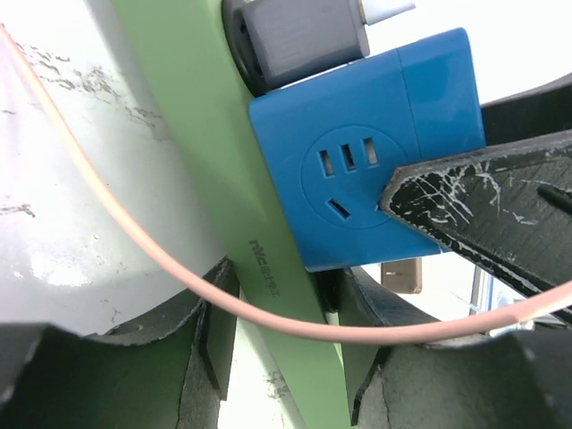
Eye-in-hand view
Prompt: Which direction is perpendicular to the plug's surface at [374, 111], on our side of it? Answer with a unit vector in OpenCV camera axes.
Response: [-0.27, 0.39, -0.88]

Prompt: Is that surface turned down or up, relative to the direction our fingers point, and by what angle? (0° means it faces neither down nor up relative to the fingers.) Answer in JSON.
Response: {"direction": "up", "degrees": 26}

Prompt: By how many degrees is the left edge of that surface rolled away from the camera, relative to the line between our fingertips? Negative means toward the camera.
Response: 15

